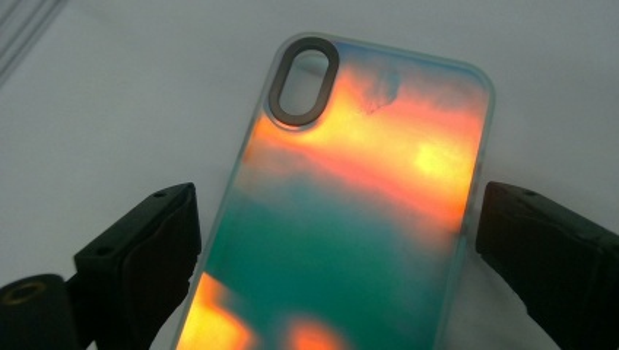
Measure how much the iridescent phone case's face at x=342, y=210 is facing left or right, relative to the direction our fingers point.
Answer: 7° left
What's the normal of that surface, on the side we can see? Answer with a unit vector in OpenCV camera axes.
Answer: (-0.09, -0.20, -0.98)
